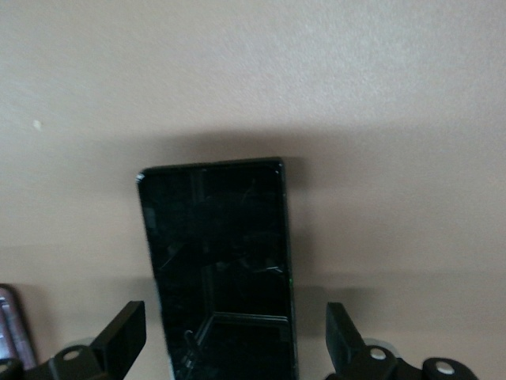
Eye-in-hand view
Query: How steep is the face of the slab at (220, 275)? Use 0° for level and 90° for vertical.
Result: 2 degrees.
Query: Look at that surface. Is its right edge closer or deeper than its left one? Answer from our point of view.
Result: Closer.
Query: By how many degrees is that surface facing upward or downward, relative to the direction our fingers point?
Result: Downward by 9 degrees.
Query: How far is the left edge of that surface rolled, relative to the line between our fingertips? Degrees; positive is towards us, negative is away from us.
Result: -8
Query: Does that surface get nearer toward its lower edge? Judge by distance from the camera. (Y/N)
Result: N
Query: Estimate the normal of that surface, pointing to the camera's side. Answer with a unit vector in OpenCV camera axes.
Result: x=-0.15, y=0.23, z=-0.96
